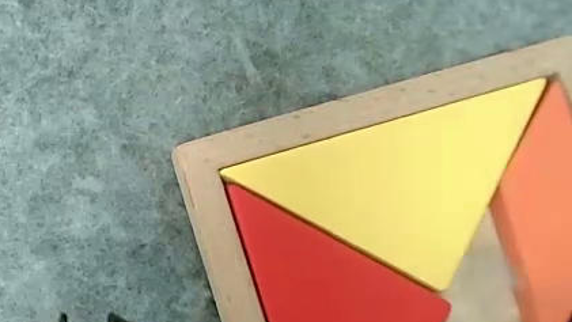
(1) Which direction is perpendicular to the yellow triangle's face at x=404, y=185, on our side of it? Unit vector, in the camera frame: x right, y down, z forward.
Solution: x=0.23, y=-0.28, z=-0.93
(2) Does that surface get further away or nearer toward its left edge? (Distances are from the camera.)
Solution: Nearer.
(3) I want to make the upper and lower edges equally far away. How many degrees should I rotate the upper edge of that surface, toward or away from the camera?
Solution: Turn it 15° toward the camera.
